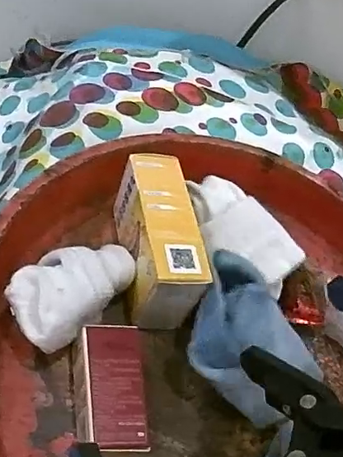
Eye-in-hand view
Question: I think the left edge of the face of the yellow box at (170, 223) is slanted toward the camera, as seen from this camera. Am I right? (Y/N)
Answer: Y

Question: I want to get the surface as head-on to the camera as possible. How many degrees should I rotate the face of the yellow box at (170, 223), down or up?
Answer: Turn it down by 40 degrees.

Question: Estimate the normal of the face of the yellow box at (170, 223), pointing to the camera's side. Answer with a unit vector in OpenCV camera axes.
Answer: [0.27, -0.61, -0.74]

